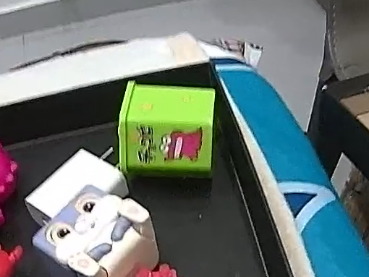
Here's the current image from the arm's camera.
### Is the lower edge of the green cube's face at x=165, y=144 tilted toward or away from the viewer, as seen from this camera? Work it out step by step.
Normal (right, down, forward): (-0.08, 0.27, -0.96)
Result: Away

